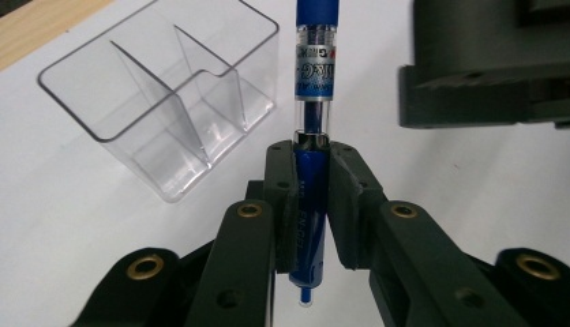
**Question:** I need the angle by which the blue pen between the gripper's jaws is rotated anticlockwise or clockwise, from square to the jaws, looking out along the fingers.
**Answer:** Clockwise by 1 degree.

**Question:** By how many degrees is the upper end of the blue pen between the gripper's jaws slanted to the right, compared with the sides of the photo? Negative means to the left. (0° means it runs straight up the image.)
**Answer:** 1

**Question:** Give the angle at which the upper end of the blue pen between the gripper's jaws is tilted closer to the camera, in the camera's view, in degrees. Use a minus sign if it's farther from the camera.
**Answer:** 9

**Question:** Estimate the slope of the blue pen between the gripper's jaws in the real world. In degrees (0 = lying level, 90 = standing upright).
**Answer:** 33 degrees.

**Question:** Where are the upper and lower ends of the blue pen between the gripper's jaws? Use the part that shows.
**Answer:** (x=315, y=0) and (x=308, y=306)

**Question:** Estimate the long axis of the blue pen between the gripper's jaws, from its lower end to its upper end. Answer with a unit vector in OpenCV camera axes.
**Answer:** x=0.01, y=-0.99, z=-0.15

